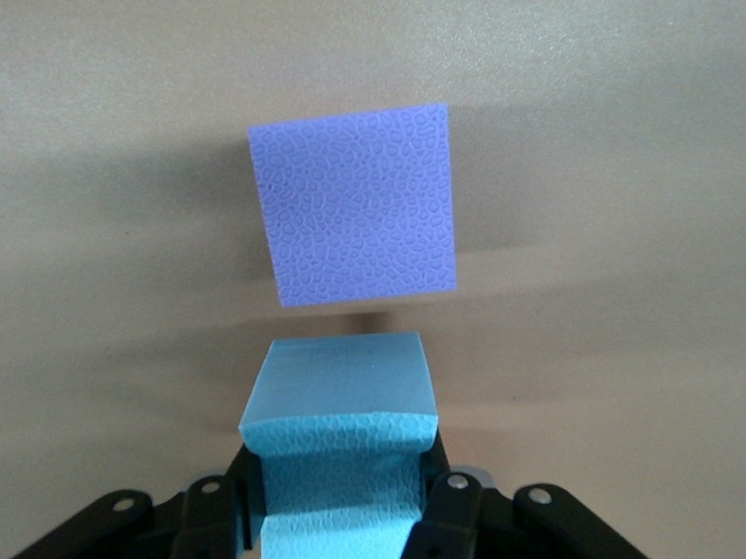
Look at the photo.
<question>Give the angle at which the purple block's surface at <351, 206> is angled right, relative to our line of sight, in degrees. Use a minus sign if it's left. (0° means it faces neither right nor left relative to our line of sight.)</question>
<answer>-5</answer>
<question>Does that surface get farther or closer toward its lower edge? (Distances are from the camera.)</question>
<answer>farther</answer>
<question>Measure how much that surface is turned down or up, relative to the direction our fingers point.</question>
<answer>down by 12 deg</answer>
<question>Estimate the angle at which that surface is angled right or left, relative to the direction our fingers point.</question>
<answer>left by 3 deg</answer>
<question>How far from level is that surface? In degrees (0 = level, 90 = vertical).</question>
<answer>2 deg</answer>
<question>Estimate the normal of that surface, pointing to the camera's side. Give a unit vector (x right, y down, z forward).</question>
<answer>(-0.04, 0.32, -0.95)</answer>
